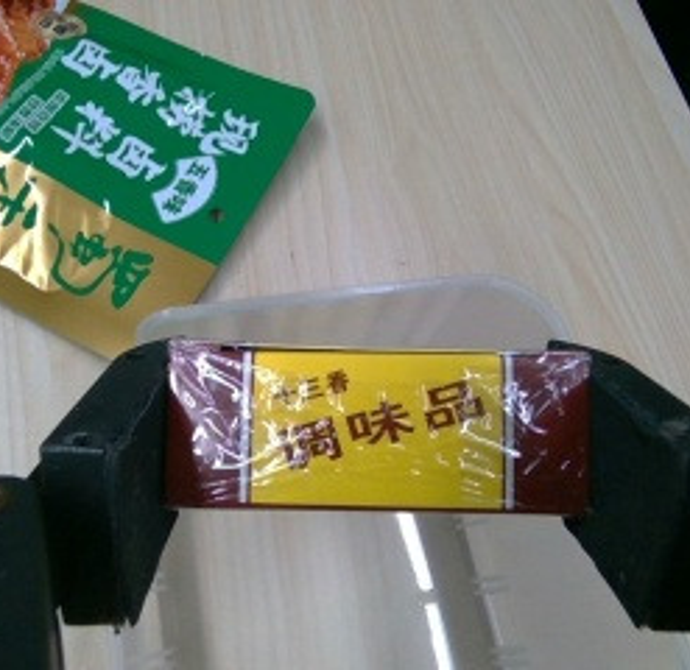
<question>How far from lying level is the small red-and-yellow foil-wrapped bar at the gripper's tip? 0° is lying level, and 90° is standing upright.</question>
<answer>7°.</answer>
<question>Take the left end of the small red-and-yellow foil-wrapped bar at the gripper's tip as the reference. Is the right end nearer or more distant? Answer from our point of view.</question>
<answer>More distant.</answer>
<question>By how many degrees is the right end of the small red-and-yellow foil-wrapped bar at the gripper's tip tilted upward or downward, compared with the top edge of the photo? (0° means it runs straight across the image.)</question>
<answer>2° downward.</answer>
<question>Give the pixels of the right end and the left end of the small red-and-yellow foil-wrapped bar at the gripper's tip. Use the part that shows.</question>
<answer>x=593, y=443 and x=167, y=425</answer>
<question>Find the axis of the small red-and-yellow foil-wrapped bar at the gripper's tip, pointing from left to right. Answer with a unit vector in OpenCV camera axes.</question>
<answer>x=1.00, y=0.04, z=0.07</answer>
